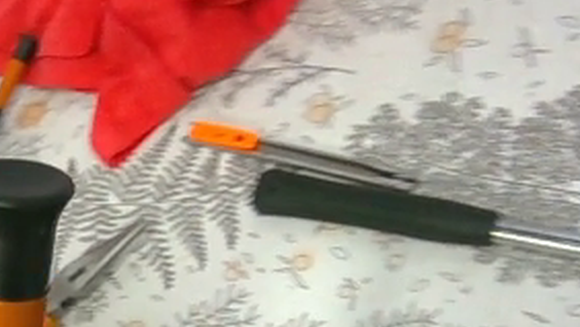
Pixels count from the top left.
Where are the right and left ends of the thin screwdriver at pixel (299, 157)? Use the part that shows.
(416, 187) and (190, 129)
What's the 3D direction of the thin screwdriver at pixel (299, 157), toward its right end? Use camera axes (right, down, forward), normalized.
[0.88, 0.27, -0.39]
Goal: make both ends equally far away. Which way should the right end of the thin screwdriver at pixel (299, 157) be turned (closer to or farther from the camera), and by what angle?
turn it farther from the camera by 23°
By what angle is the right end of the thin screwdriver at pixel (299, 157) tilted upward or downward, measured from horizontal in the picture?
down by 14°
